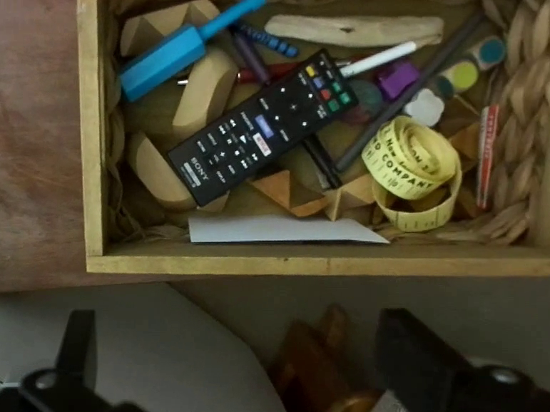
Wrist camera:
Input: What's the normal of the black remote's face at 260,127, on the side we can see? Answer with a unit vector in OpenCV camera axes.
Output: (0.18, 0.12, -0.98)
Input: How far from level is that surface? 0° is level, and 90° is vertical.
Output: 3°
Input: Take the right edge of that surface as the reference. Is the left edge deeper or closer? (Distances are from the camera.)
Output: closer
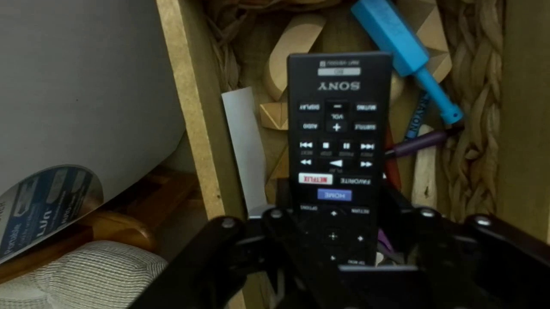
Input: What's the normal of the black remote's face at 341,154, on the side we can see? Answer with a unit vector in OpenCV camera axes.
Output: (-0.18, 0.29, -0.94)
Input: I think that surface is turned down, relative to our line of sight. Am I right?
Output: yes
